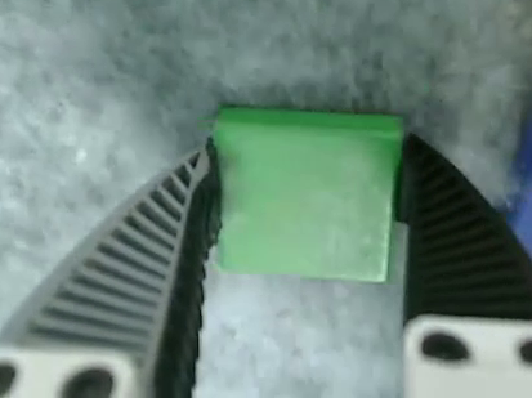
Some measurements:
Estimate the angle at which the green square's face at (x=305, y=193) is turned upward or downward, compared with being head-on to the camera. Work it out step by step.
Normal (right, down, forward): x=-0.08, y=0.57, z=-0.82
Result: 34 degrees down

